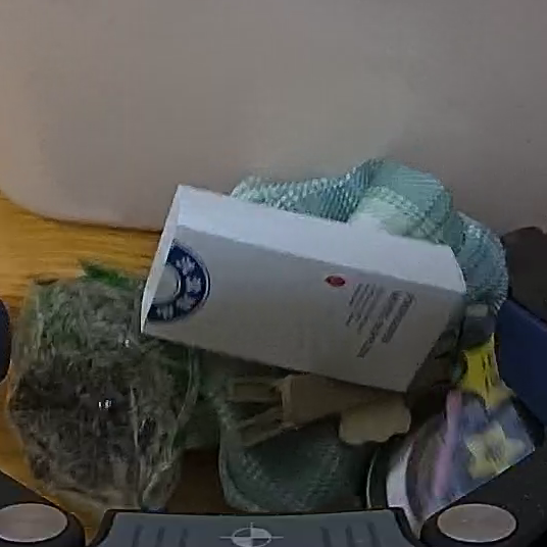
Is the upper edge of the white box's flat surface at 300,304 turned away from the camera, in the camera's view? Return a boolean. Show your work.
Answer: Normal (right, down, forward): (0.04, 0.60, -0.80)
Result: False
